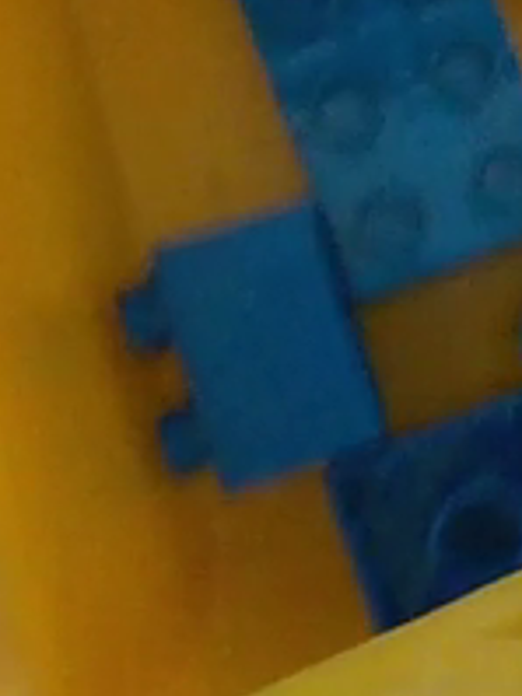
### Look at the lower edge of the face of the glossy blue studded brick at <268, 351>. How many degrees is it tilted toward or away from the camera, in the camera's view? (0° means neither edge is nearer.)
away from the camera by 3 degrees

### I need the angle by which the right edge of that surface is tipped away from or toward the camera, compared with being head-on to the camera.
toward the camera by 8 degrees

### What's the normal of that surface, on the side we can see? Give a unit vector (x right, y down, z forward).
x=-0.14, y=0.05, z=-0.99

